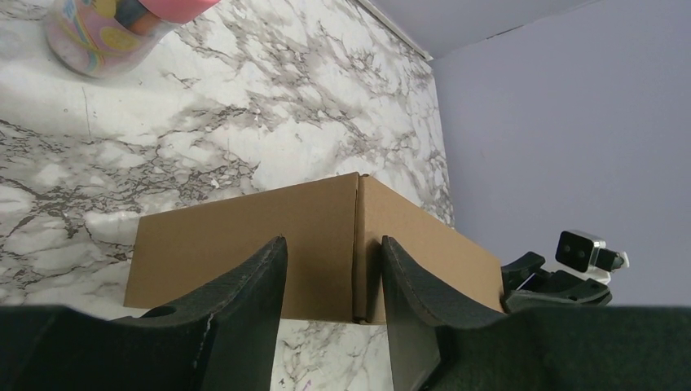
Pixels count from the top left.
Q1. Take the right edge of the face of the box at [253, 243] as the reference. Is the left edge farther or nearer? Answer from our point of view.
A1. Farther.

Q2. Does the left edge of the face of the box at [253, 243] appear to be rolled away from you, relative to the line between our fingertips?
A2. Yep.

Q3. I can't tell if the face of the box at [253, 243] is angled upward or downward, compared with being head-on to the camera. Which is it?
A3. Up.

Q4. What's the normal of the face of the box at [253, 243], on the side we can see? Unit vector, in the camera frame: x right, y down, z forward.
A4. x=-0.57, y=-0.27, z=-0.78

